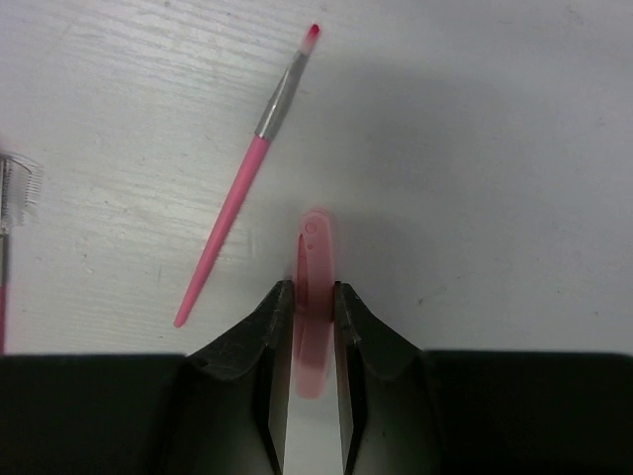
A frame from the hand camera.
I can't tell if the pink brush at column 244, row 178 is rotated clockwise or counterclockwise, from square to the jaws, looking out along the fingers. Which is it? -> clockwise
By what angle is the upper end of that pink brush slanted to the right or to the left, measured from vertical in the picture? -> to the right by 25 degrees
